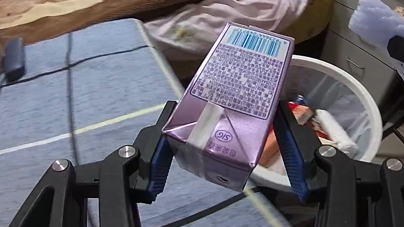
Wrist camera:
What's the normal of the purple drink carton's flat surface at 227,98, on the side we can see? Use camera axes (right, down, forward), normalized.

[-0.04, -0.44, -0.90]

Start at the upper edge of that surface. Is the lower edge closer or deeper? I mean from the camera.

Closer

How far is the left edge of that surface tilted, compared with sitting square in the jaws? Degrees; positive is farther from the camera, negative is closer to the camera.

-2

